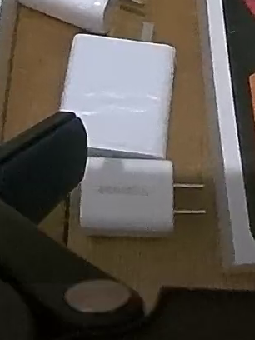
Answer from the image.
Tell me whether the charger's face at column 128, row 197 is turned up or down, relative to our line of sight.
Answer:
up
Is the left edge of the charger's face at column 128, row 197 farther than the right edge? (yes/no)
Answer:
yes
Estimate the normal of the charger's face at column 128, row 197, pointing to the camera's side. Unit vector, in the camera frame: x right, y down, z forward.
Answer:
x=-0.23, y=-0.18, z=-0.96
